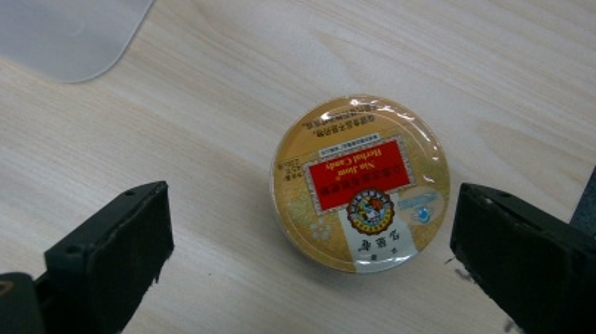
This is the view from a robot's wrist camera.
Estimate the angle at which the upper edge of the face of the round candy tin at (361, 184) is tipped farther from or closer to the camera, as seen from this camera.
2 degrees farther
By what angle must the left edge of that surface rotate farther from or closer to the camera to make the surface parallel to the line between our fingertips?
0 degrees
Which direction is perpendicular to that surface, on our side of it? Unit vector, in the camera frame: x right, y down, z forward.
x=0.05, y=-0.09, z=-0.99
